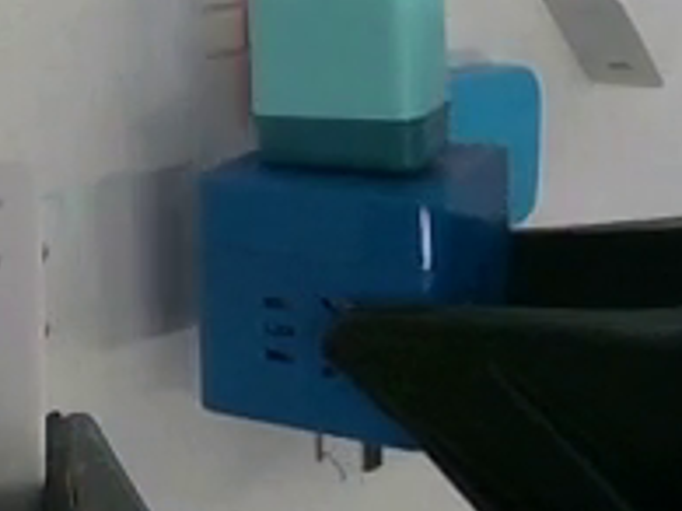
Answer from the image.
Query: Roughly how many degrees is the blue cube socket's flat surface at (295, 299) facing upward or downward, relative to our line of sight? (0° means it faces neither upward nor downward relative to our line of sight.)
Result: Down by 18°.
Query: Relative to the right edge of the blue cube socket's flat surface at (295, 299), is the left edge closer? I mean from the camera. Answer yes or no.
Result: No.
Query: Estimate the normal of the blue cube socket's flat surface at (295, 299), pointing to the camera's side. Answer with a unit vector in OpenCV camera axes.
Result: (-0.41, 0.26, -0.88)
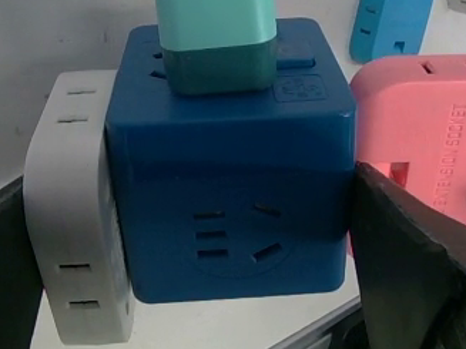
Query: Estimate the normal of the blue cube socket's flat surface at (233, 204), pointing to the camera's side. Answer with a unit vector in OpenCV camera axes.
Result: (0.09, 0.59, -0.80)
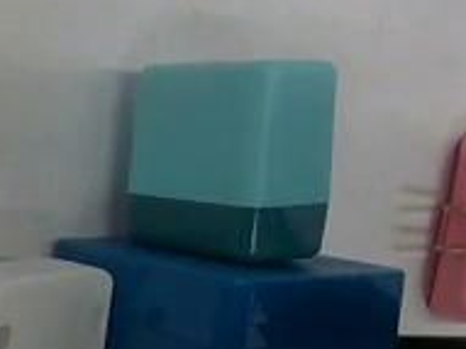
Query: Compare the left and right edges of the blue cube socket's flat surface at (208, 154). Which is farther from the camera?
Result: Left.
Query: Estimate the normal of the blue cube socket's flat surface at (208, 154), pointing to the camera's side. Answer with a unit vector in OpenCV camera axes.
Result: (-0.58, -0.06, -0.81)
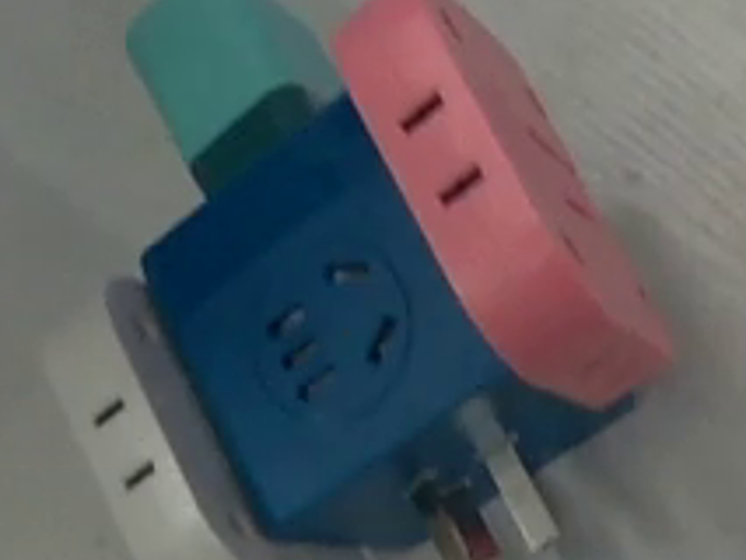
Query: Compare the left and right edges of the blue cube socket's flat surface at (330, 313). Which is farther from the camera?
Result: Left.
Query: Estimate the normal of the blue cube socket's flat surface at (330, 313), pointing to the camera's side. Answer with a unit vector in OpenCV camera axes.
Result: (-0.46, -0.18, -0.87)
